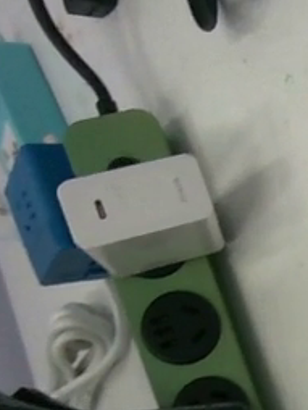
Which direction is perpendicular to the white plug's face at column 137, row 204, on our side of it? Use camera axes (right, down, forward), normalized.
[-0.17, -0.21, -0.96]
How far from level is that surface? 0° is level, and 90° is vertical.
58 degrees.
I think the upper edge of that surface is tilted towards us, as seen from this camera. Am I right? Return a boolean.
False
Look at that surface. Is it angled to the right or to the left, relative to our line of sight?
To the left.
